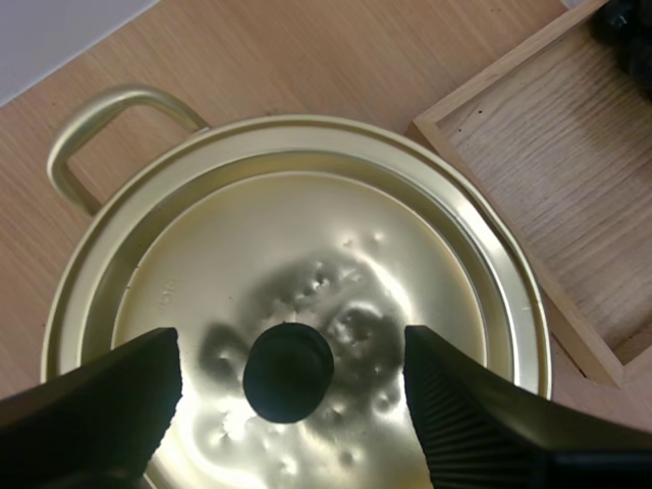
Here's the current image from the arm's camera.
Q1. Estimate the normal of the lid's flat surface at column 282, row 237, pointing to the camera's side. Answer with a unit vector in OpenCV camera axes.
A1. [-0.02, -0.16, -0.99]

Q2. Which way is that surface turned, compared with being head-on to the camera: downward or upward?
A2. up

